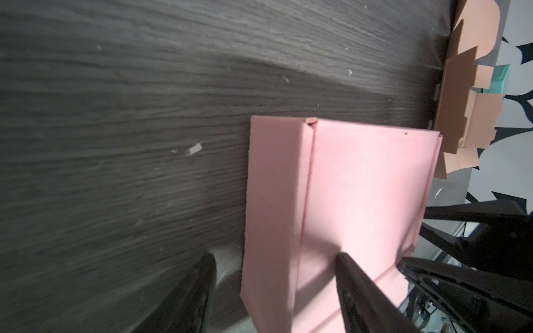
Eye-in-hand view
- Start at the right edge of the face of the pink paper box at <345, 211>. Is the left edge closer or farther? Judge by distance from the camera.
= closer
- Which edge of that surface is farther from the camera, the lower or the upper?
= the lower edge
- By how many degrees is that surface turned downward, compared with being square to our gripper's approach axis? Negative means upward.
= -12
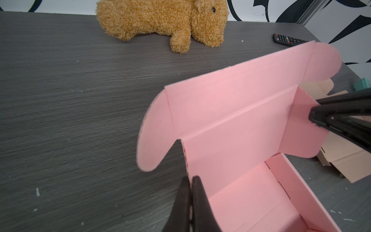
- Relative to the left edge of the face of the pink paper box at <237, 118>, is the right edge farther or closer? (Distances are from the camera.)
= farther
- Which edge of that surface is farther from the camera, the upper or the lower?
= the lower edge
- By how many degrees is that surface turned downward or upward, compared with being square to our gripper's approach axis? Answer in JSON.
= {"direction": "down", "degrees": 2}
